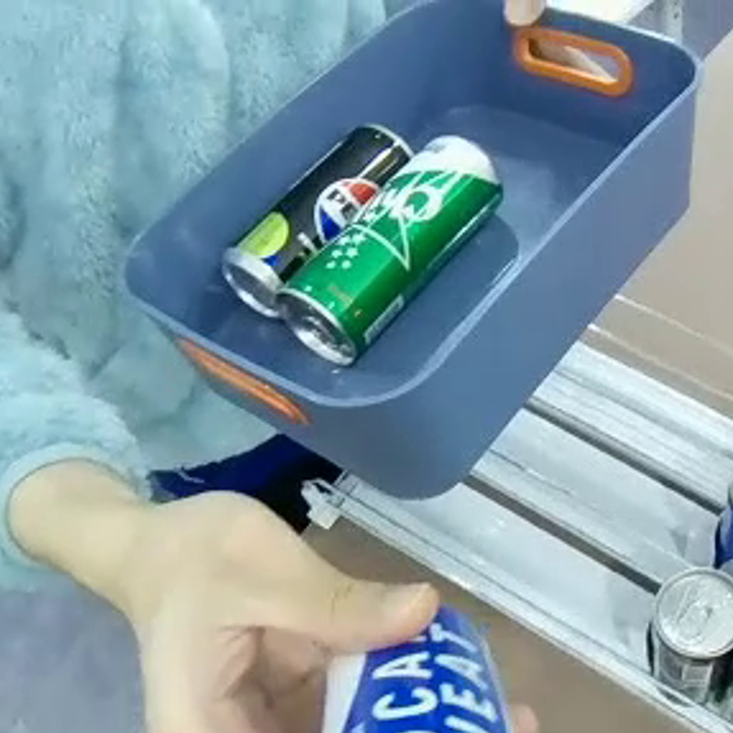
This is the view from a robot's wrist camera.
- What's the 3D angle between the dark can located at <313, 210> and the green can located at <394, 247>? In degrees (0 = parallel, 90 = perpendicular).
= 3 degrees.
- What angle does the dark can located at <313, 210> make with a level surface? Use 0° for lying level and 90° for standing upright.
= 1 degree.
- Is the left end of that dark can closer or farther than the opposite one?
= Closer.
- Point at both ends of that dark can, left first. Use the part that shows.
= <234, 292> and <395, 132>
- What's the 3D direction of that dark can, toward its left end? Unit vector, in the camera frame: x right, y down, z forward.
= x=-0.63, y=0.72, z=-0.28
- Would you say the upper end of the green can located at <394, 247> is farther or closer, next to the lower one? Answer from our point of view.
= Farther.
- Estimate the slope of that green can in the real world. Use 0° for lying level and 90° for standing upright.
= 1 degree.
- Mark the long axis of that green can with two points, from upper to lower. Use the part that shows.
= <488, 155> and <303, 342>
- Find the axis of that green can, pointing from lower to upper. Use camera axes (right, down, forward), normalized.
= x=0.63, y=-0.71, z=0.33
